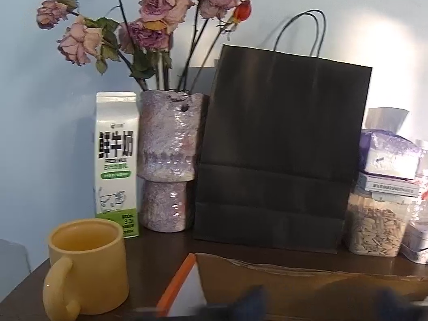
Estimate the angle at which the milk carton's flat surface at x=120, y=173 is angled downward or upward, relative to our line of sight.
down by 10°
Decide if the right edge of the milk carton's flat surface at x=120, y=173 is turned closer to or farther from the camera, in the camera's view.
farther
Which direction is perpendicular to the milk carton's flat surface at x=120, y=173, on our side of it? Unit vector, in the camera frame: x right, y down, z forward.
[0.48, 0.16, -0.87]
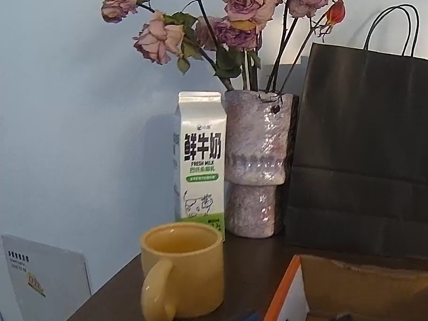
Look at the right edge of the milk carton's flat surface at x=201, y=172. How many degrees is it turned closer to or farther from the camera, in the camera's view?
farther by 14°
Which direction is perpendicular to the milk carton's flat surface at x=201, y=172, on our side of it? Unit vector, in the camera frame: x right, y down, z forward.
[0.28, 0.15, -0.95]
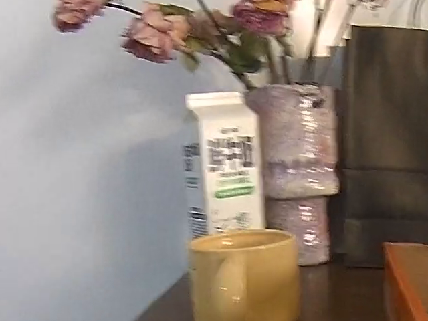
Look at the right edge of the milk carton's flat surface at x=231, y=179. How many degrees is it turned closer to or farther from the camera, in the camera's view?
farther by 24°
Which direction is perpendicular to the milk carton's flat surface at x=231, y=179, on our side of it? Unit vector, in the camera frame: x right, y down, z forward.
[0.38, -0.05, -0.93]
